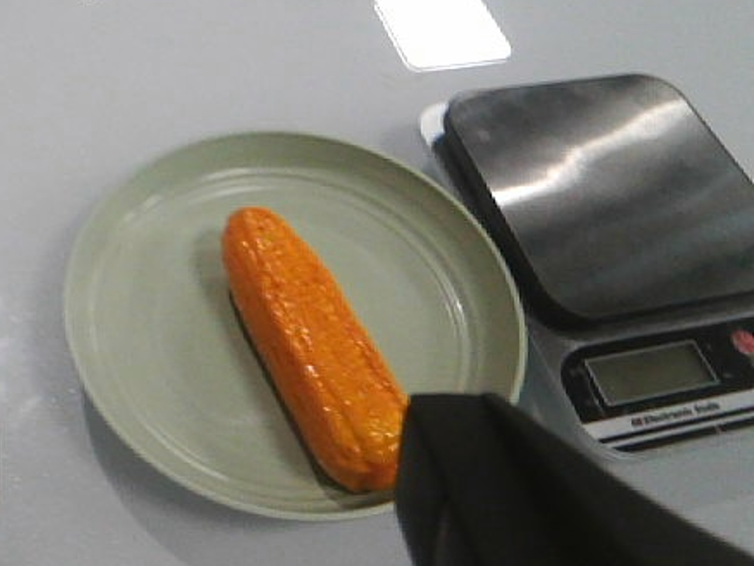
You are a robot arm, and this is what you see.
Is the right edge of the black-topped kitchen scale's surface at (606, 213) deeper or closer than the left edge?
deeper
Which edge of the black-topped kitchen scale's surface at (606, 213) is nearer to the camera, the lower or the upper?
lower
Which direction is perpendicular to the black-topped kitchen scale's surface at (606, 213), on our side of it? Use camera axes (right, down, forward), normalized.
x=0.25, y=-0.55, z=-0.79
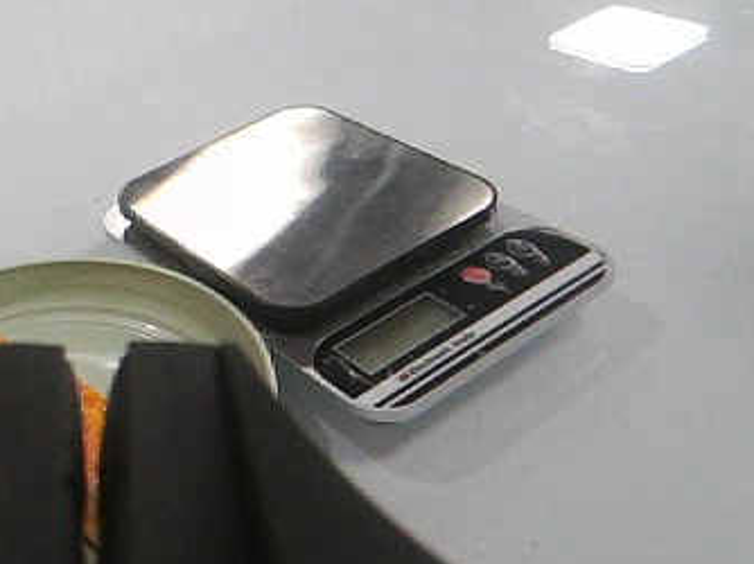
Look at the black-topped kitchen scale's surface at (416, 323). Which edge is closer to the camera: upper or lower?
lower
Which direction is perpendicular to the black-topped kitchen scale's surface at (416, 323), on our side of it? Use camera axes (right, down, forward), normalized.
x=0.06, y=-0.75, z=-0.66
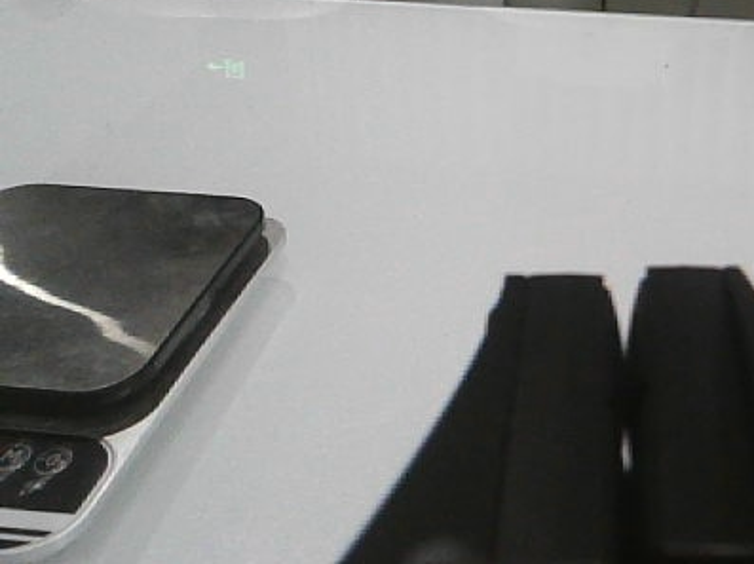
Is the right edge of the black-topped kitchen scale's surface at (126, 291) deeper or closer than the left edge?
closer
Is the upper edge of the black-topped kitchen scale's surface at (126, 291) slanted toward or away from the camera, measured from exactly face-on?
away
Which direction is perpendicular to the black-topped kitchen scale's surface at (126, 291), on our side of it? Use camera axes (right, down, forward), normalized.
x=-0.07, y=-0.83, z=-0.56
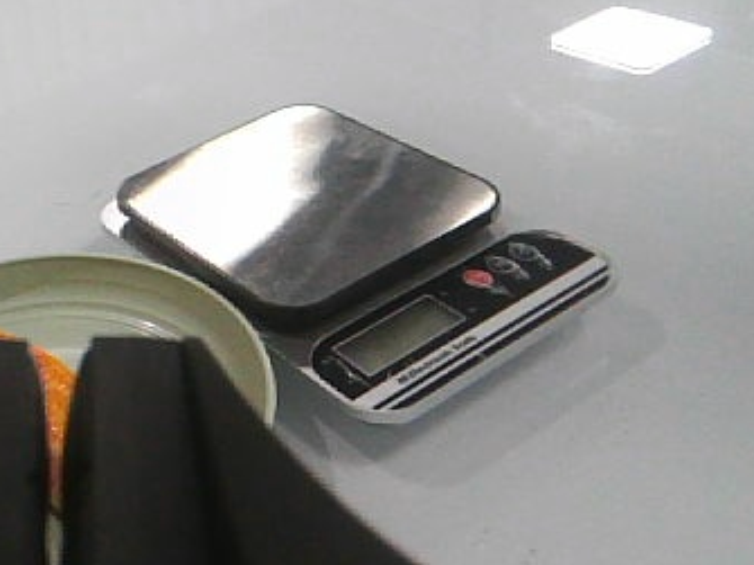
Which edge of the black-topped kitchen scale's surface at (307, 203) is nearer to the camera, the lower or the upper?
lower
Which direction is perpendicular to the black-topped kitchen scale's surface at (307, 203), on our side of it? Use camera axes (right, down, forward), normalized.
x=0.01, y=-0.80, z=-0.60
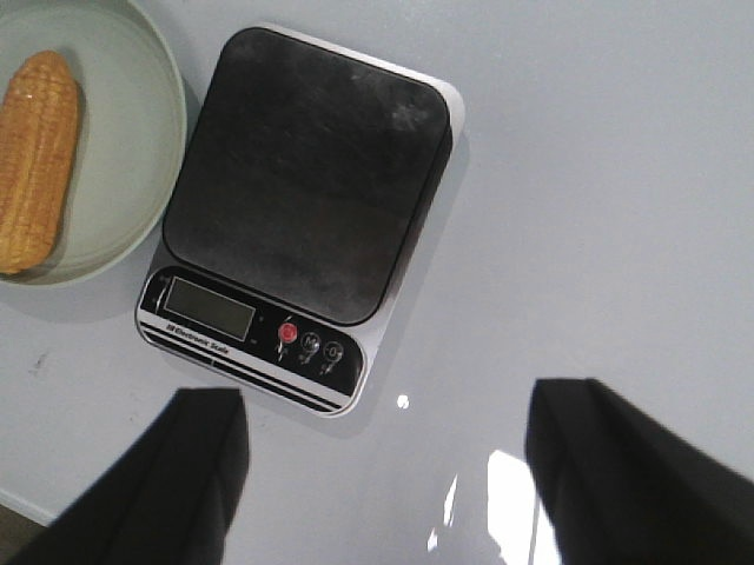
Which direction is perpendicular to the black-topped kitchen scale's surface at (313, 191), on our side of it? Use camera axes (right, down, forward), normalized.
x=-0.15, y=0.02, z=-0.99
